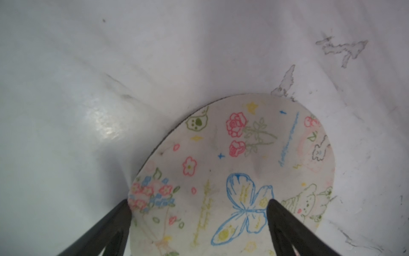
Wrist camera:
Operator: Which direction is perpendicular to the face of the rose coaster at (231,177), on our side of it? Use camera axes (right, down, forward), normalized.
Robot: x=0.27, y=0.23, z=-0.93
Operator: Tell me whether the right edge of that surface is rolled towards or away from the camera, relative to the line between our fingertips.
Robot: away from the camera
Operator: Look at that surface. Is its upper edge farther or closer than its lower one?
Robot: closer
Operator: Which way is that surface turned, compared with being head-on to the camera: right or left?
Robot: right
